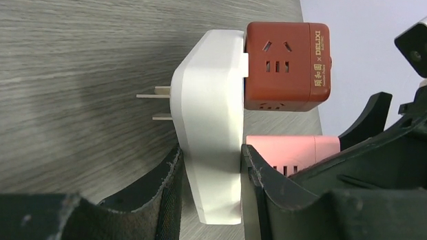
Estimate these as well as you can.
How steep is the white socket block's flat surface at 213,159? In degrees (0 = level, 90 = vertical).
72°
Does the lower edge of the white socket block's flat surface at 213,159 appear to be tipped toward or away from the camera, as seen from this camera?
Away
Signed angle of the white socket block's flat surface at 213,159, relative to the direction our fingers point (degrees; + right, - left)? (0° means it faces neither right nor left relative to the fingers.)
-3
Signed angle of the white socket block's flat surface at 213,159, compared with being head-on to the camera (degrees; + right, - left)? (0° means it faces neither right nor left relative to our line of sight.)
-5
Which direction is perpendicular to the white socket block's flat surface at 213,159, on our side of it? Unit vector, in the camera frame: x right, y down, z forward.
x=-0.06, y=0.63, z=-0.77
